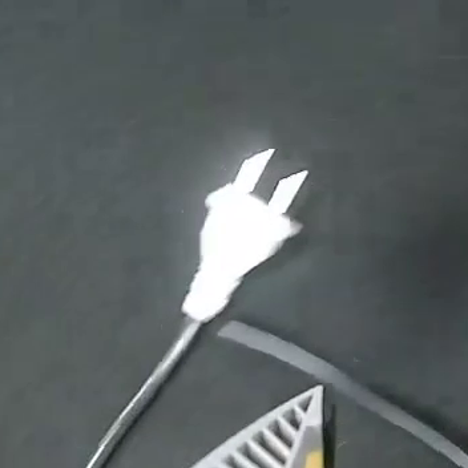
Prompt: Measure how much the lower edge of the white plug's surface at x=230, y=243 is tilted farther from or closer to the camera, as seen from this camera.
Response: closer by 10 degrees

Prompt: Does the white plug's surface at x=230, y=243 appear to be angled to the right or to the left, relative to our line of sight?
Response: left

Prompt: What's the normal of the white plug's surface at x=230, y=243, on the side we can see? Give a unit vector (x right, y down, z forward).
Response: (-0.35, -0.18, -0.92)

